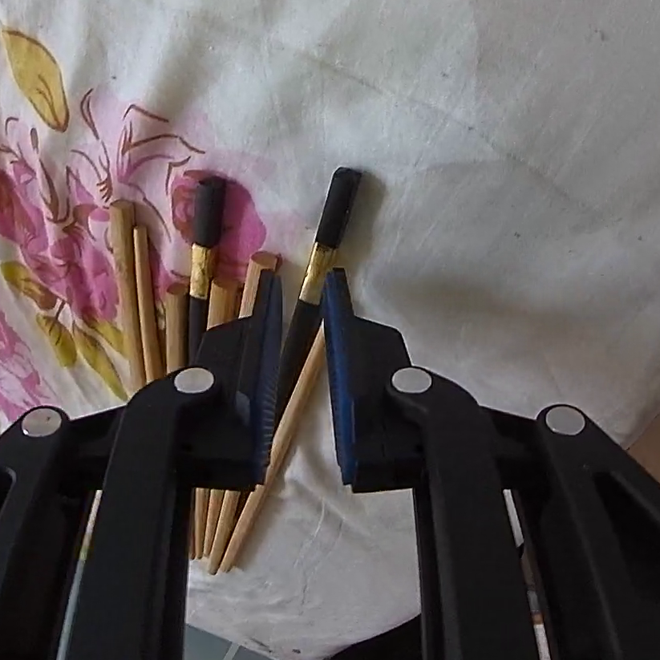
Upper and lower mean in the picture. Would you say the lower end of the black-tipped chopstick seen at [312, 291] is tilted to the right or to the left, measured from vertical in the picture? Left.
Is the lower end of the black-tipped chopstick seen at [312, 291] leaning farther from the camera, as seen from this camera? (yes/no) Yes.
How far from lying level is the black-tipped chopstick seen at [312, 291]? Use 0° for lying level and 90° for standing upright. 0 deg.
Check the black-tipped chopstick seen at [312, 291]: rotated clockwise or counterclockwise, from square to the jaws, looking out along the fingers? CW.
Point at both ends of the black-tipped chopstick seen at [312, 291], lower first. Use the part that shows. [276, 414] and [347, 167]
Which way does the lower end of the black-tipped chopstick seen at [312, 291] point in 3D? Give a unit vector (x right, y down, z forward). [-0.24, 0.72, 0.65]
